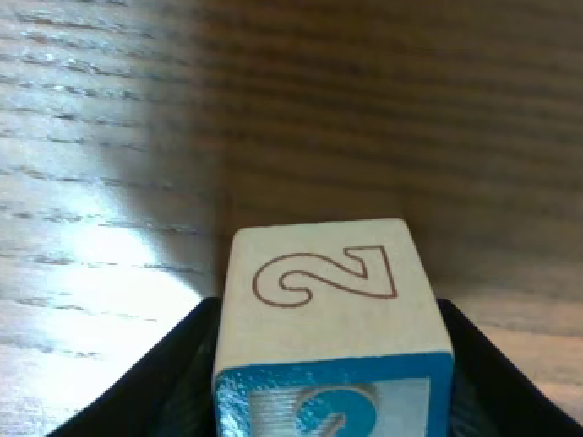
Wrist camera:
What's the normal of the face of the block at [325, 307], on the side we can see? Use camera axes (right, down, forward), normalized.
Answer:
(-0.06, -0.73, -0.68)
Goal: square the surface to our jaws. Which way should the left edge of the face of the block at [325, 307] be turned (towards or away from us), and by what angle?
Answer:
turn it towards us by 2 degrees
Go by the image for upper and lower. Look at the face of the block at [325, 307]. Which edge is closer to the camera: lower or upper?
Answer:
lower
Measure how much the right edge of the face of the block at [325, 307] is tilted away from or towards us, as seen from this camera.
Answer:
towards by 2 degrees
